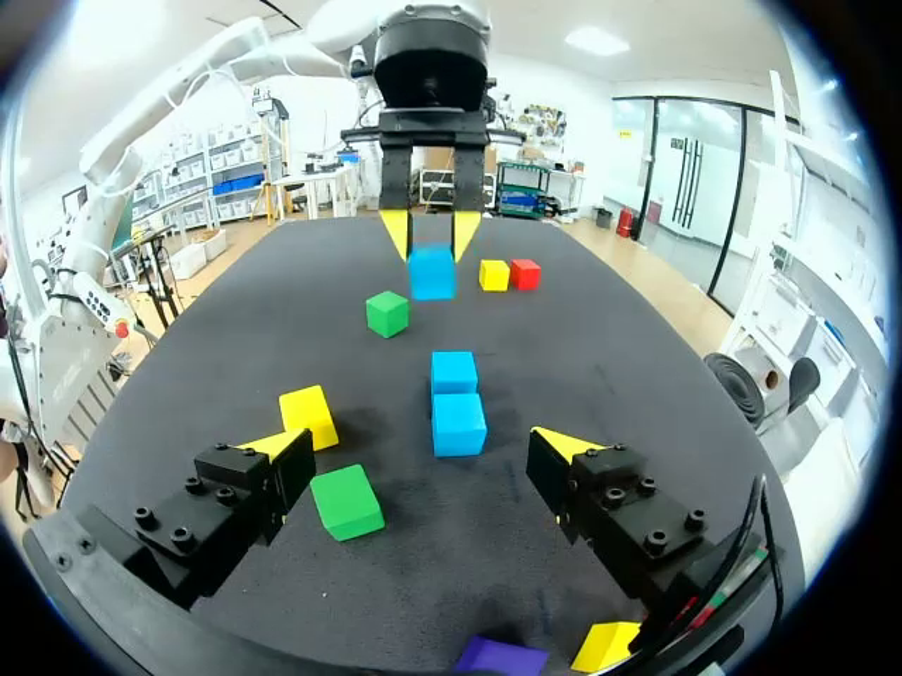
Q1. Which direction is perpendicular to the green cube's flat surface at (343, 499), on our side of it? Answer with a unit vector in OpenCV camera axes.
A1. [0.09, -0.78, -0.61]

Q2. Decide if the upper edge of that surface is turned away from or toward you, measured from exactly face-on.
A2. away

